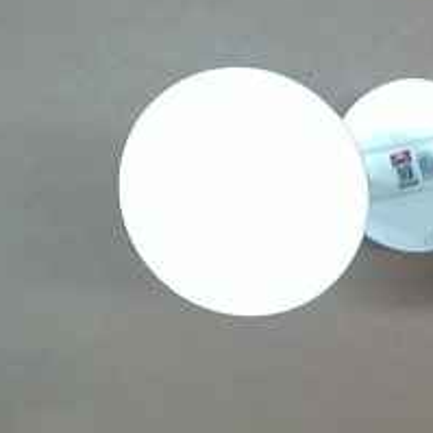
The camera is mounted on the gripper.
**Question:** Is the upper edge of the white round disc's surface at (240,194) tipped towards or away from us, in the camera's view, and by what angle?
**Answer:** 3° towards

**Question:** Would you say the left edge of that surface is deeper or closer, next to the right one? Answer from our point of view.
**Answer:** deeper

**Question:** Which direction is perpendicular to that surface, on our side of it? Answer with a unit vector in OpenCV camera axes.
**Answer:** x=-0.24, y=0.07, z=-0.97

